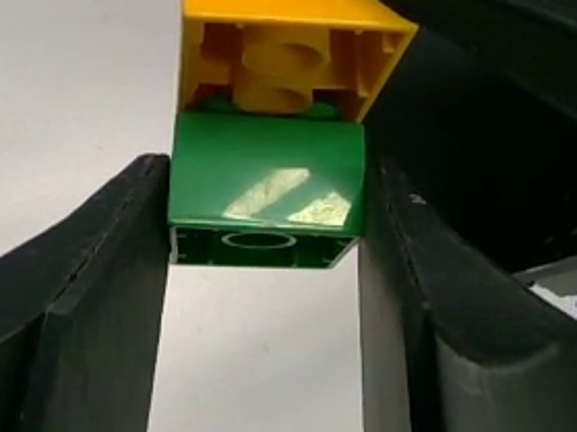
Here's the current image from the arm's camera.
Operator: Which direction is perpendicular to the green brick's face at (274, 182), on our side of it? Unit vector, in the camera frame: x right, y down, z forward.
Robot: [0.09, -0.16, -0.98]
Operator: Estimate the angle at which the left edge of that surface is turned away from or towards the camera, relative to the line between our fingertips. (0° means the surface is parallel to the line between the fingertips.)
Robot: 5 degrees towards
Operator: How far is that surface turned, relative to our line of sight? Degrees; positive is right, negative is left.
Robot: 4
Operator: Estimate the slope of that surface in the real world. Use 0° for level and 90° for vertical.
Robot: 32 degrees
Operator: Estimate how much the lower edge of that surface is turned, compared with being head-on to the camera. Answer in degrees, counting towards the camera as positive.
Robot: 12
